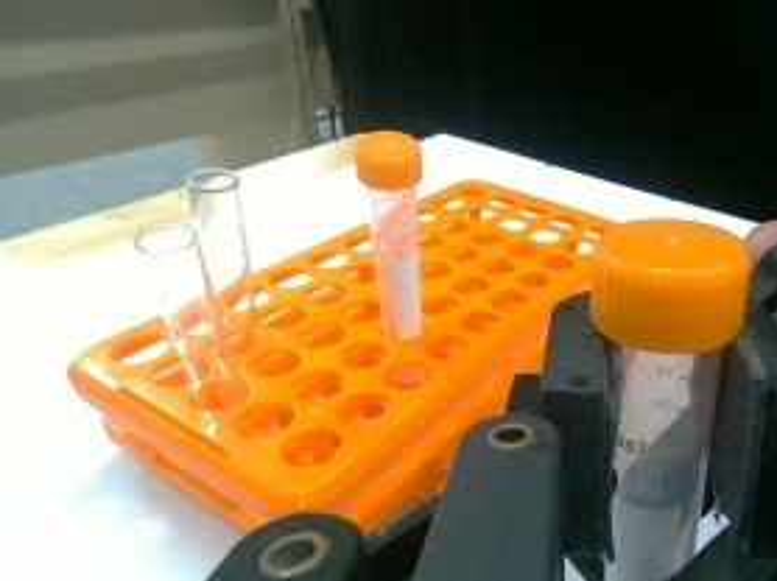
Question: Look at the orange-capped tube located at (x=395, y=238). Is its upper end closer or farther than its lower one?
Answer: Closer

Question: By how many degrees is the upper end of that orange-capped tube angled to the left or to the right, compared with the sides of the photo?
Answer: 5 degrees to the left

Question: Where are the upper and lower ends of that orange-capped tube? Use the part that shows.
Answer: (x=385, y=132) and (x=405, y=339)

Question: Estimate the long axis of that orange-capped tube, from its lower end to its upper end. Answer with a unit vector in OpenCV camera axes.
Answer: x=-0.07, y=-0.75, z=-0.66

